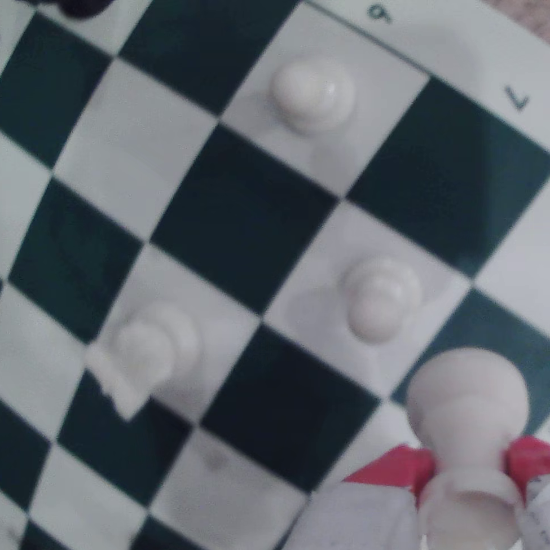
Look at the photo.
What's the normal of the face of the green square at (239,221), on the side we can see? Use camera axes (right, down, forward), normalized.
x=-0.22, y=0.19, z=-0.96
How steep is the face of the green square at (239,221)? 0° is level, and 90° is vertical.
0 degrees
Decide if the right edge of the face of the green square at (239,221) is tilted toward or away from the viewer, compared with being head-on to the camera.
Toward
